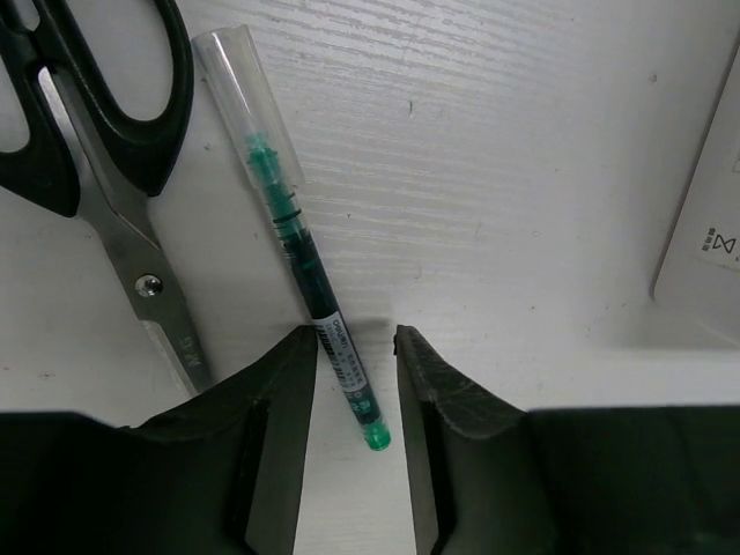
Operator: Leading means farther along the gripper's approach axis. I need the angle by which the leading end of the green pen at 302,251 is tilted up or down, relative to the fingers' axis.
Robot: up by 61°
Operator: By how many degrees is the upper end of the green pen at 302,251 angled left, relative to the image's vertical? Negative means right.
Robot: 21
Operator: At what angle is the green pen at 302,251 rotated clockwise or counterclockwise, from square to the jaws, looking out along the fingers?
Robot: counterclockwise by 19°
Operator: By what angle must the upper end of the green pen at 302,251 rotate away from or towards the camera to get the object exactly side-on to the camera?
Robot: turn it away from the camera by 18°
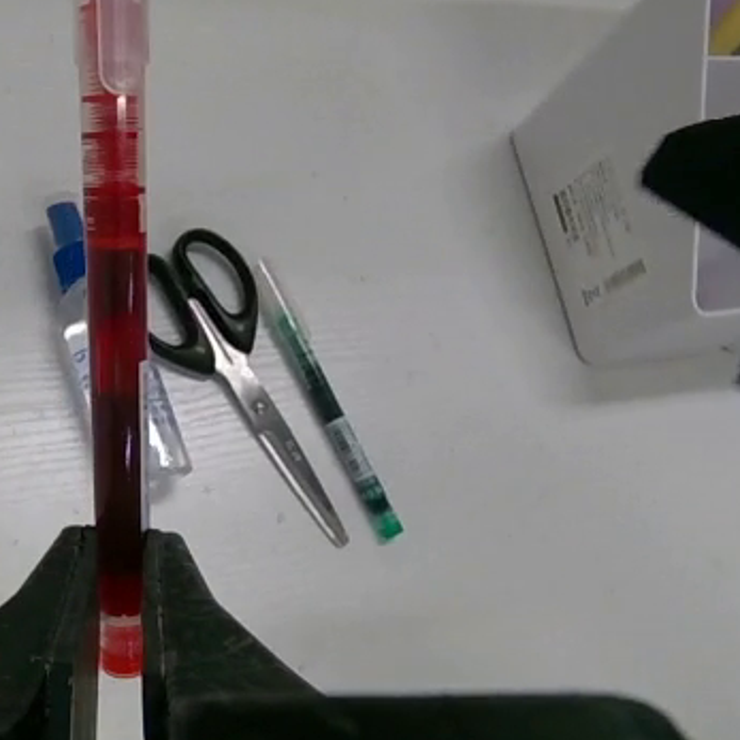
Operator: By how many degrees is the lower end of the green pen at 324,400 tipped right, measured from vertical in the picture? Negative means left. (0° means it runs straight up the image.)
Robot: 27
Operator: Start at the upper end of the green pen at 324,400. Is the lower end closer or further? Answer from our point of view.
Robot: closer
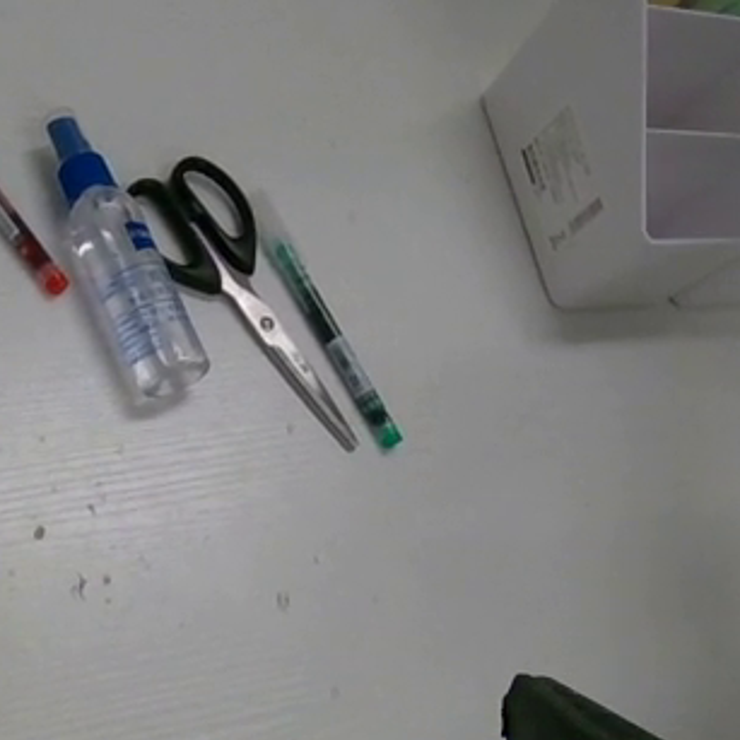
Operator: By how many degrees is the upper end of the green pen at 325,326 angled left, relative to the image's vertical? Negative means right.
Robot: 29
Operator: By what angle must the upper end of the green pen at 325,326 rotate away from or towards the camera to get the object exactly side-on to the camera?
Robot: turn it towards the camera by 16°
